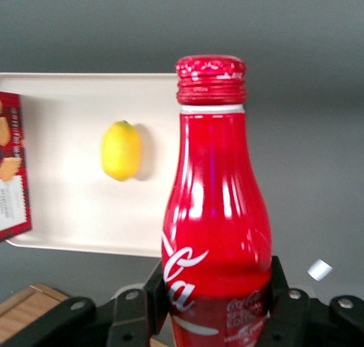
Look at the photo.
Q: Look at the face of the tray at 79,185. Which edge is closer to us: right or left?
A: Right.
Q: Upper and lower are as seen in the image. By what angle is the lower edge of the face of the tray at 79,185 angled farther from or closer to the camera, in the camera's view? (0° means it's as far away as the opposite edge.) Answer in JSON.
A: {"direction": "farther", "degrees": 10}
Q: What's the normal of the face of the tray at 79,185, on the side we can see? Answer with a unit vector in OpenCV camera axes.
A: x=-0.28, y=0.11, z=-0.96
